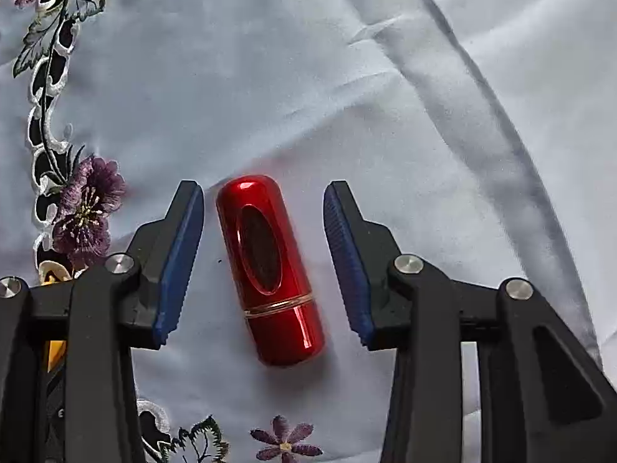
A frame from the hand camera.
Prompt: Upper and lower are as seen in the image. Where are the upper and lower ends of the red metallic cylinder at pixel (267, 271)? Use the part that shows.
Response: (241, 177) and (295, 364)

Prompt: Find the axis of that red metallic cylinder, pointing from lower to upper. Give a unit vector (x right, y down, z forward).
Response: [-0.29, -0.95, 0.10]

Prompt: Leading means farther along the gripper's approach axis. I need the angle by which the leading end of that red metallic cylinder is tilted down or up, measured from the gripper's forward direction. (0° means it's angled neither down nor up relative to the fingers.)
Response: up by 46 degrees

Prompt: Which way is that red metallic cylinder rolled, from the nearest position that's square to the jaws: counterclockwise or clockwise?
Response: counterclockwise

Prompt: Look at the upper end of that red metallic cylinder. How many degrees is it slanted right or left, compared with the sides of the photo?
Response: left by 16 degrees

